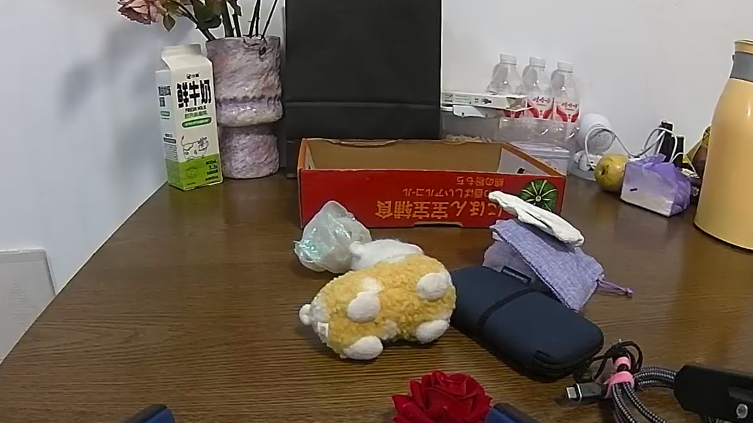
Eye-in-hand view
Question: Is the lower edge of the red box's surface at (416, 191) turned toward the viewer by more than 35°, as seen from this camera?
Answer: No

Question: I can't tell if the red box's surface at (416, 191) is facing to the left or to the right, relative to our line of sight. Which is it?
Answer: To the right

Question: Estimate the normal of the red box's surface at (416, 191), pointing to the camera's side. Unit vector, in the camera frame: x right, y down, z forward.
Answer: [0.12, 0.33, -0.94]

